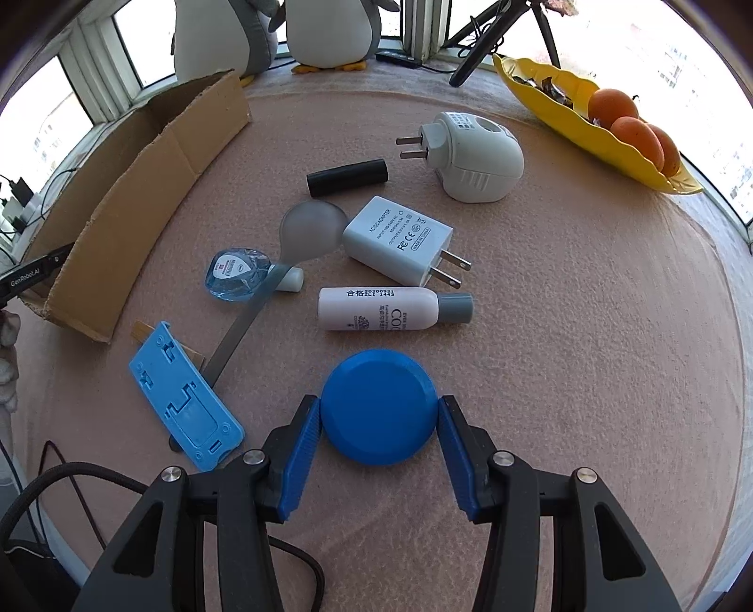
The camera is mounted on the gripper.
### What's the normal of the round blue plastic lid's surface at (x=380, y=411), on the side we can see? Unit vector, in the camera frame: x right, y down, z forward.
(-0.01, -0.28, -0.96)

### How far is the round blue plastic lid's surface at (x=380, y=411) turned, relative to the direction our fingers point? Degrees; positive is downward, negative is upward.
-27

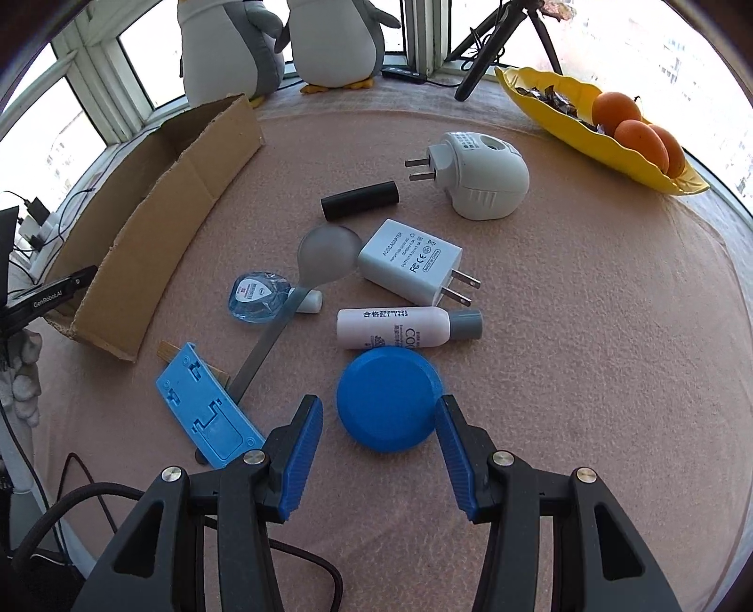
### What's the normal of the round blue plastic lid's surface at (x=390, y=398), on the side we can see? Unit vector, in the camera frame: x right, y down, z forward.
(-0.08, -0.44, -0.90)

